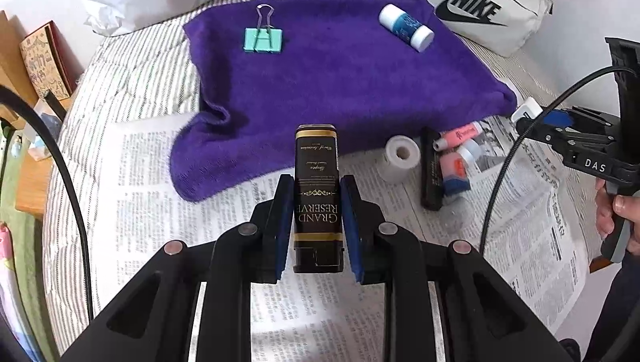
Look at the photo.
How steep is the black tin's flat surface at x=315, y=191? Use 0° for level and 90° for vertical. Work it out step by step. Normal (right, down, forward): (-0.02, -0.27, -0.96)
Up: (0.13, -0.38, -0.91)
Result: 11°.
